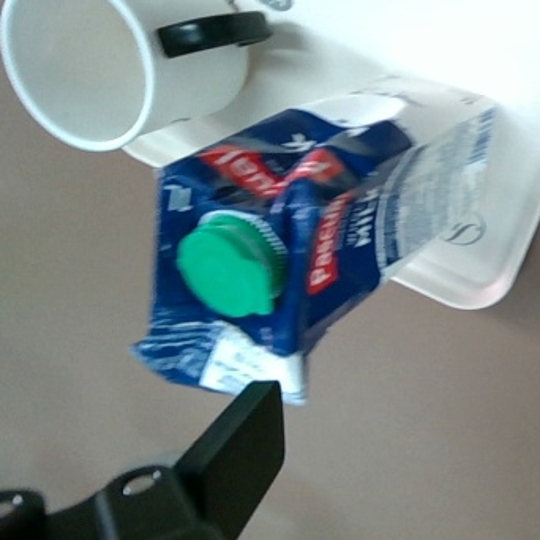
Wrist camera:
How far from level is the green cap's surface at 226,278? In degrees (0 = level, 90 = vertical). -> 2°
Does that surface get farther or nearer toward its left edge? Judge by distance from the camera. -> farther
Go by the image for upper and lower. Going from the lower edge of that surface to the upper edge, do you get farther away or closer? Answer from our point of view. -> closer
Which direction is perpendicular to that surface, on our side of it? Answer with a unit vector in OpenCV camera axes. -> (-0.58, 0.42, -0.70)
